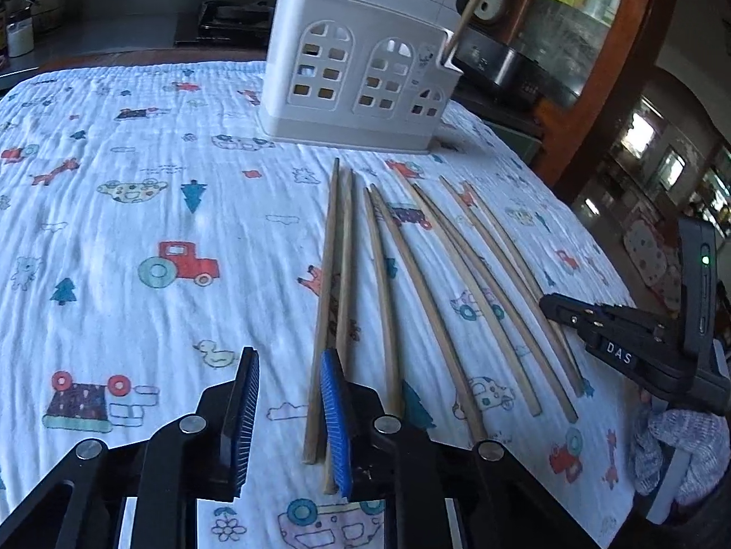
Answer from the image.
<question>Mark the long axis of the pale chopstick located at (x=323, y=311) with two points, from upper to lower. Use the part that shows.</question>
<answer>(x=335, y=157) and (x=306, y=463)</answer>
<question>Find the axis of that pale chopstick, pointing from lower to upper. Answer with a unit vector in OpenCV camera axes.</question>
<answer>[-0.01, -0.77, 0.64]</answer>
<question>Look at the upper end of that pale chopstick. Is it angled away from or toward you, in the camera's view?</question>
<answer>away from me</answer>
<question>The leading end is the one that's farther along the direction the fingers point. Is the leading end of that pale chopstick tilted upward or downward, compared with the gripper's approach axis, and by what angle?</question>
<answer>upward by 35 deg</answer>
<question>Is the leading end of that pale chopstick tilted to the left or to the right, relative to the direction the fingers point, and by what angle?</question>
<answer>to the right by 10 deg</answer>
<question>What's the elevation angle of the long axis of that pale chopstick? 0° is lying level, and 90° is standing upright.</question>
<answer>2 deg</answer>
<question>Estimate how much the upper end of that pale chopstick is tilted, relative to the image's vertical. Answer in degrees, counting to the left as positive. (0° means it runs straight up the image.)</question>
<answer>-5</answer>
